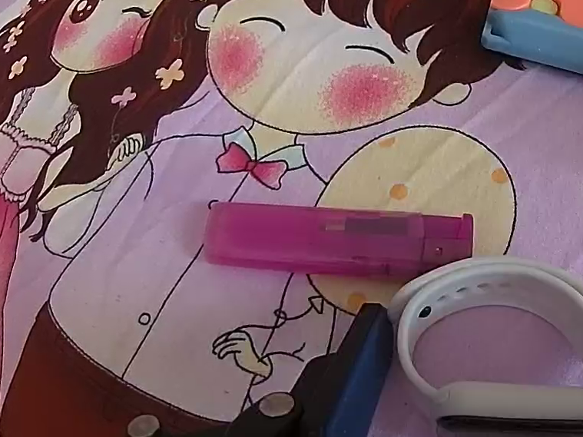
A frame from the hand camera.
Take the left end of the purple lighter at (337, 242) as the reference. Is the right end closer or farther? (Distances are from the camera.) Closer
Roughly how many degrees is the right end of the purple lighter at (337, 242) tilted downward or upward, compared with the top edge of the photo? 4° down
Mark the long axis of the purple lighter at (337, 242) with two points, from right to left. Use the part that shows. (472, 249) and (204, 232)
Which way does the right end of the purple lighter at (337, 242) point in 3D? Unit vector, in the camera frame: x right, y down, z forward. [0.94, 0.05, -0.32]
